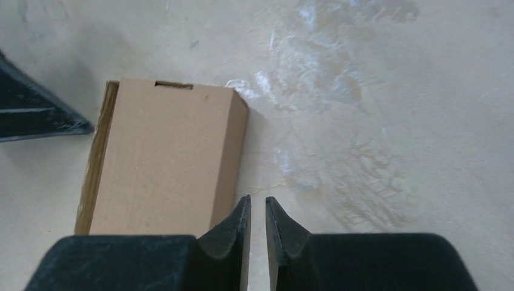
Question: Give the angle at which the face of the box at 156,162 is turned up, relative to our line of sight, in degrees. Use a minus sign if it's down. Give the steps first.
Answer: Normal (right, down, forward): [-0.19, -0.13, -0.97]
Result: 5

